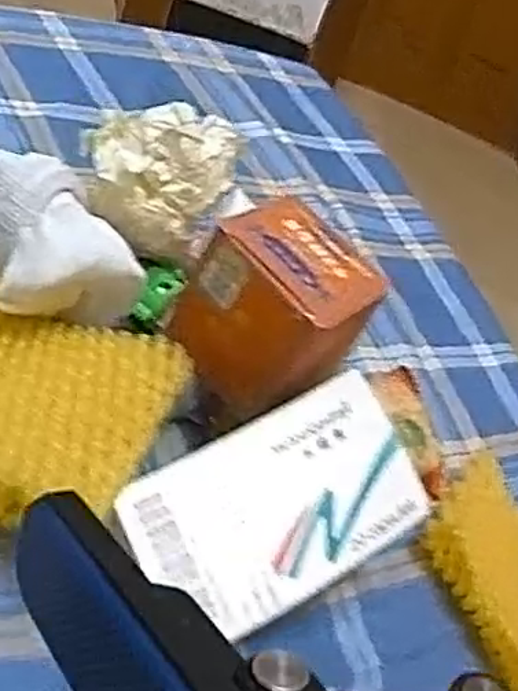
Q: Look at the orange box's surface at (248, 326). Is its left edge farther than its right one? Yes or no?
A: yes
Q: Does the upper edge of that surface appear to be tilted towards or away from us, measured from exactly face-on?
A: towards
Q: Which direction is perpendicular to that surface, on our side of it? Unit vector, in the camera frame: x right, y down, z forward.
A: [-0.50, 0.21, -0.84]
